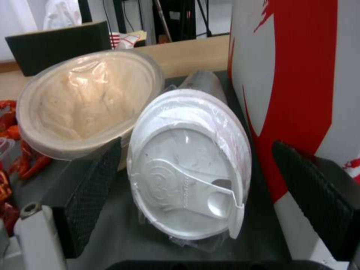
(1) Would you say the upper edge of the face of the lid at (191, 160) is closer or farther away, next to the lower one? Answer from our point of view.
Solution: Closer
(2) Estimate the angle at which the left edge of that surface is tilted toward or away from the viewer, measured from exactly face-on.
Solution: Away by 6°
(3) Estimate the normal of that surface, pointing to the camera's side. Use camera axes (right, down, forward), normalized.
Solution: x=-0.15, y=0.38, z=-0.91
